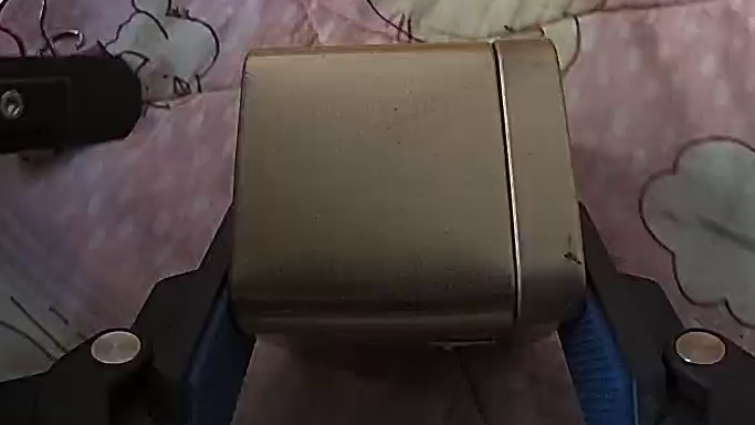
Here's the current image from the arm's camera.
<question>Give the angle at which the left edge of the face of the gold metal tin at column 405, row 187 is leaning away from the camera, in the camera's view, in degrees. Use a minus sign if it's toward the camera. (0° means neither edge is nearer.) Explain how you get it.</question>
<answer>Normal (right, down, forward): (-0.09, -0.25, -0.96)
Result: 3</answer>
